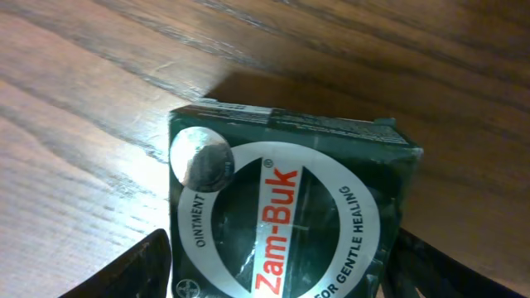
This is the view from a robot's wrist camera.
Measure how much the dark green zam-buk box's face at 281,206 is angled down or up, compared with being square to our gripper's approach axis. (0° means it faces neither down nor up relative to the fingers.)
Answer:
up by 7°
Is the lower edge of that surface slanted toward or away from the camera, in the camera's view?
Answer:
away from the camera
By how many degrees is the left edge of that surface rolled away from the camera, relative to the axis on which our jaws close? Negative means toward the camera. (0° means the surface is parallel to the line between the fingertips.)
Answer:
6
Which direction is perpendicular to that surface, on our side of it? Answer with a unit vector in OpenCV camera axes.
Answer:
[-0.10, 0.30, -0.95]
